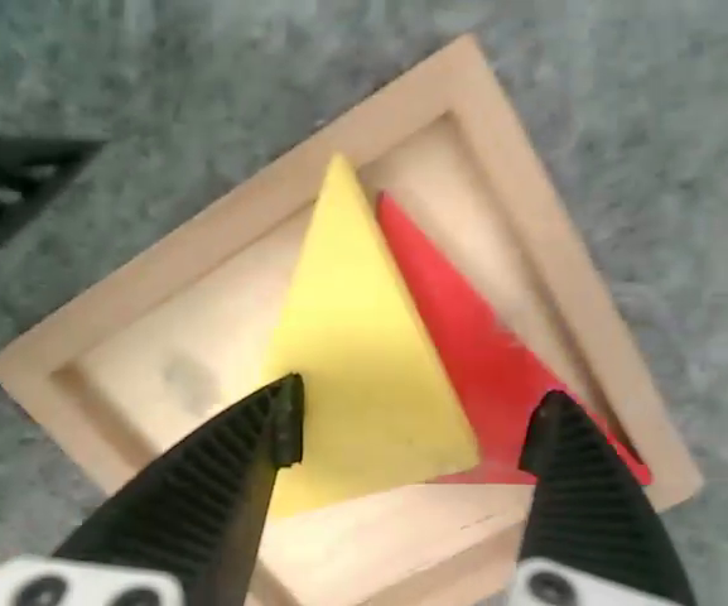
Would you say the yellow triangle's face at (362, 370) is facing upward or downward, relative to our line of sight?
Down.
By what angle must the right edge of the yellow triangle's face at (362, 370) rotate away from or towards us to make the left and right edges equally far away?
Turn it away from us by 5°.
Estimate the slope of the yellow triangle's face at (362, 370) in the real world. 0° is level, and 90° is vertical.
7°.
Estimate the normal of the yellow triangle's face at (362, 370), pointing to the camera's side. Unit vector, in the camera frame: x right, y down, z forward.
(-0.07, 0.35, -0.93)
